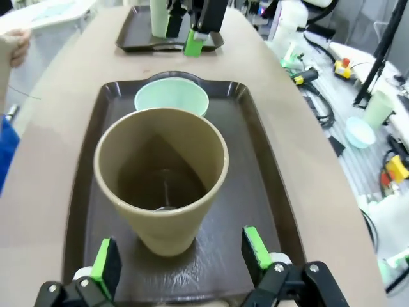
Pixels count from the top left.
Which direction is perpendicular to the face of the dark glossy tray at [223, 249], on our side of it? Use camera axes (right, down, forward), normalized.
(0.11, -0.62, -0.78)
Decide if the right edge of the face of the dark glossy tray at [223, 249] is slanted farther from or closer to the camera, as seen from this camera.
farther from the camera
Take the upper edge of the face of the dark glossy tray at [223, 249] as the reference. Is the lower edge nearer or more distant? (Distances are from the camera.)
nearer
